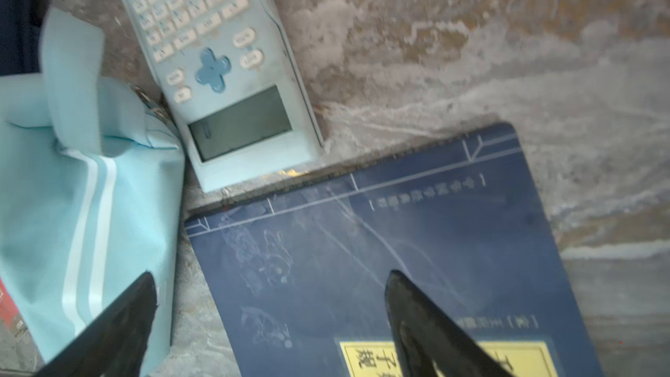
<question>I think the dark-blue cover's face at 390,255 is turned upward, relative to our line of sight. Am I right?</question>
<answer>No.</answer>
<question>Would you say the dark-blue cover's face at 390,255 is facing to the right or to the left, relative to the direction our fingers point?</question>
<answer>Left.</answer>
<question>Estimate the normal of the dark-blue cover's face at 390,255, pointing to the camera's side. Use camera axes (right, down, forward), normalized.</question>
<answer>(-0.16, 0.37, -0.92)</answer>
